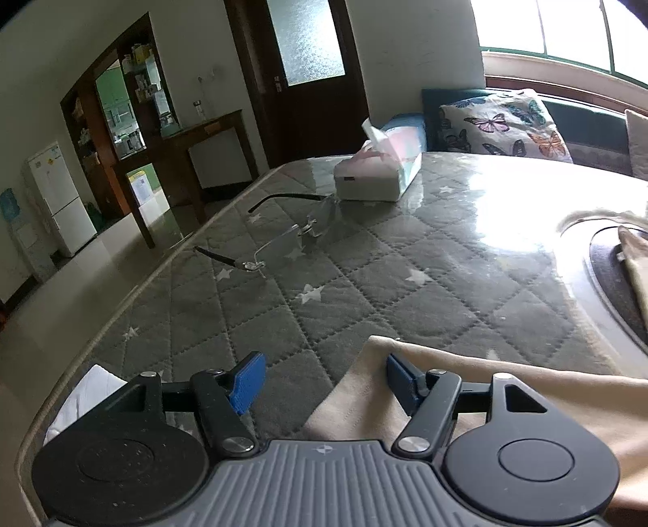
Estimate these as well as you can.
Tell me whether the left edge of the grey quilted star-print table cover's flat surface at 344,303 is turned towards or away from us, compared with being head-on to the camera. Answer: Away from us
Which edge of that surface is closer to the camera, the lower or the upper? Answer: The lower edge
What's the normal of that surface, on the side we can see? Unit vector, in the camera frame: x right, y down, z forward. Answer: x=-0.20, y=-0.81, z=-0.56
